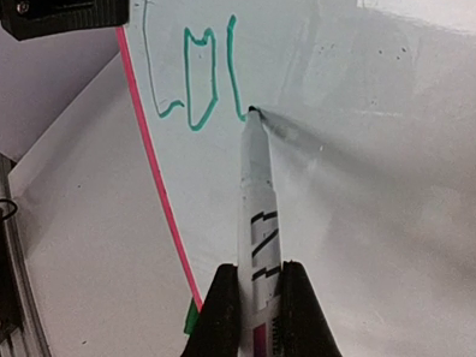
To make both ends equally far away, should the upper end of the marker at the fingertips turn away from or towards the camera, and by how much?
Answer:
turn it towards the camera by 38°
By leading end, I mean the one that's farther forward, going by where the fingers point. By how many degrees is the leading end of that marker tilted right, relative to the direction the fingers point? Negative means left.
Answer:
-3
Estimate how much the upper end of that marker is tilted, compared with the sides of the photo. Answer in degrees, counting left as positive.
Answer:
3
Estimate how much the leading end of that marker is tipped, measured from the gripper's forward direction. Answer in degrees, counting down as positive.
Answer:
-6
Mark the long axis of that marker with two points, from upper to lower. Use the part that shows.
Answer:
(x=252, y=107) and (x=265, y=356)
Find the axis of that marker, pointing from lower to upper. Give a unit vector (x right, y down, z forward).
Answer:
x=0.00, y=-0.74, z=0.67
